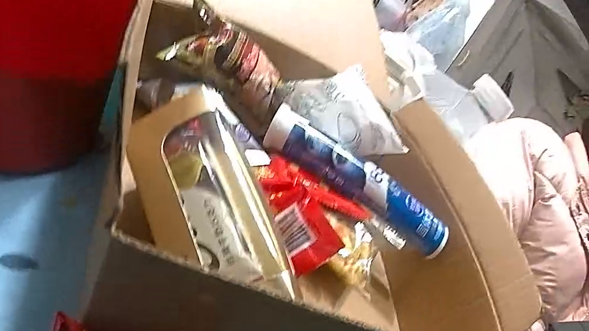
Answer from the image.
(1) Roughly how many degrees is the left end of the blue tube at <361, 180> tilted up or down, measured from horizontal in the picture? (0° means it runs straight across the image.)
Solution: Up by 35°
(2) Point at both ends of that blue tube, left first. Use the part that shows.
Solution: <270, 125> and <444, 247>
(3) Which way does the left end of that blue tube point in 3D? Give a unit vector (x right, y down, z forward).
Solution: (-0.87, -0.49, 0.01)
